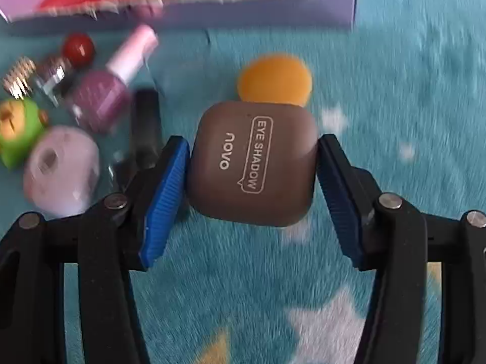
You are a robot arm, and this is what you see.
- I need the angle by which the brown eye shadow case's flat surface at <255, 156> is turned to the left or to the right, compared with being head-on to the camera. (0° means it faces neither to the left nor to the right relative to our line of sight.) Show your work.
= Normal (right, down, forward): x=-0.15, y=-0.23, z=-0.96
Result: To the left by 7°.
